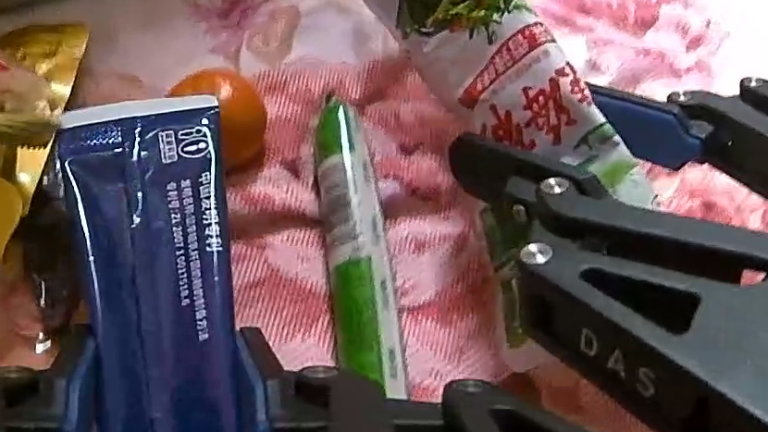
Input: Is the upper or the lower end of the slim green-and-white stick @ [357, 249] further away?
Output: upper
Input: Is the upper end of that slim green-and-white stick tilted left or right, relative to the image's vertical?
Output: left
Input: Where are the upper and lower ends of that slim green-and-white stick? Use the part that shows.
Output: [329, 96] and [379, 403]
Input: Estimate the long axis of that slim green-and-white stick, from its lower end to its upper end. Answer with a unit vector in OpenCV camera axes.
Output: (-0.18, -0.85, 0.49)
